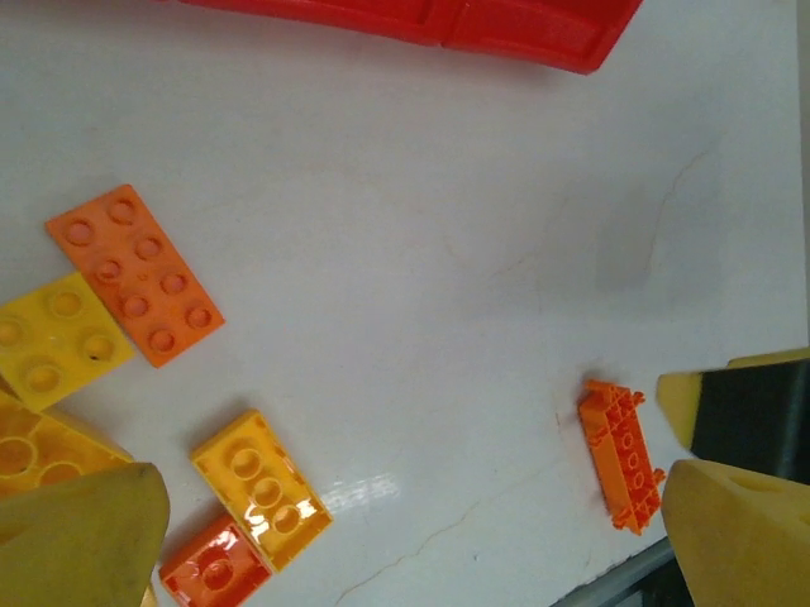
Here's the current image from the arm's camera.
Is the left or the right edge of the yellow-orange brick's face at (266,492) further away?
The right edge.
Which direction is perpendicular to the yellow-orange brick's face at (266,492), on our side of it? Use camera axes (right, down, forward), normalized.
(0.58, -0.07, -0.81)
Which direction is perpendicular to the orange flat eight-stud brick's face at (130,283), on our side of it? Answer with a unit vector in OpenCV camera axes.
(0.58, -0.05, -0.81)
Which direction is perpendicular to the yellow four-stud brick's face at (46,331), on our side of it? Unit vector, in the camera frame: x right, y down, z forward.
(0.55, -0.02, -0.83)
